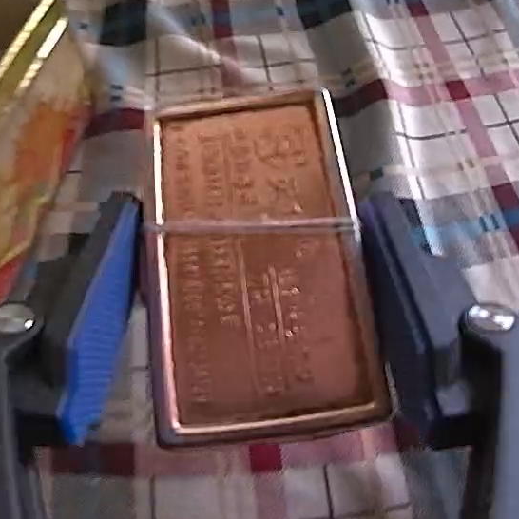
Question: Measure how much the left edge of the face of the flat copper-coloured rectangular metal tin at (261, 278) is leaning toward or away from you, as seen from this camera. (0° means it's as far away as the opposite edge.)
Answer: away by 4°

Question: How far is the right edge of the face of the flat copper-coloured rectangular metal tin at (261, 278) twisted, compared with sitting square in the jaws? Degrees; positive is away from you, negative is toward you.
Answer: -5

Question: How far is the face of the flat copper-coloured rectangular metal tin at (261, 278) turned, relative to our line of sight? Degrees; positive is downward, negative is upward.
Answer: -20

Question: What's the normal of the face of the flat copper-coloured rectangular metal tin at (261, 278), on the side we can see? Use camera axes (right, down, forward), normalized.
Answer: [-0.06, -0.37, -0.93]

